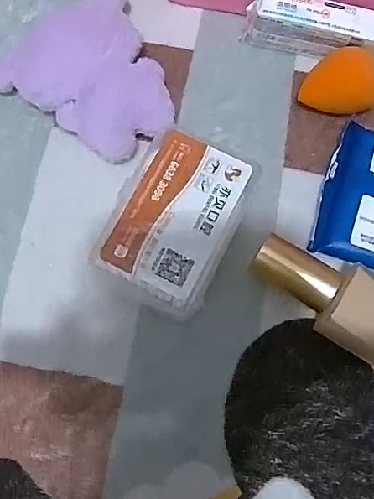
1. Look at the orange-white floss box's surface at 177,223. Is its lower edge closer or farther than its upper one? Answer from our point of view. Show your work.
Normal (right, down, forward): [0.06, -0.30, -0.95]
Result: Closer
